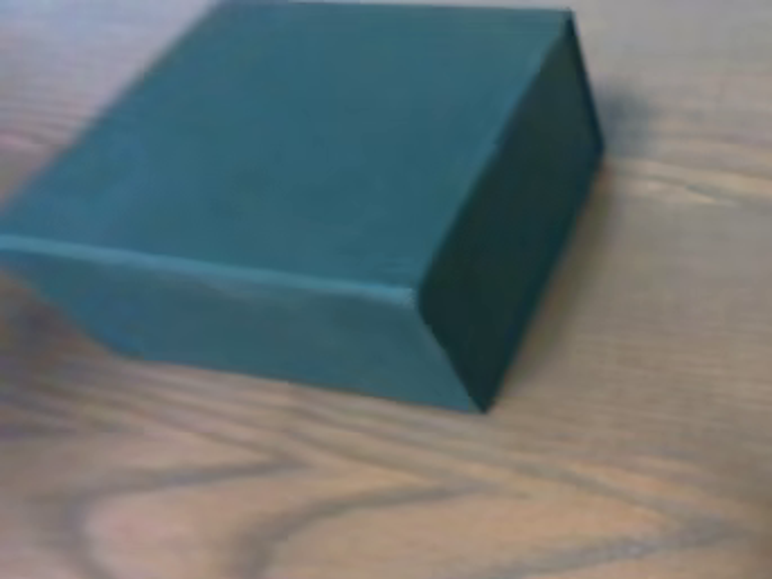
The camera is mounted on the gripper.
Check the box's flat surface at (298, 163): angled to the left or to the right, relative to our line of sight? to the left
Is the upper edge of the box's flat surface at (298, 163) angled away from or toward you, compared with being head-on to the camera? away from me
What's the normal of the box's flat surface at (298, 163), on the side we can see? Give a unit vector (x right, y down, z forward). (-0.41, -0.63, -0.66)
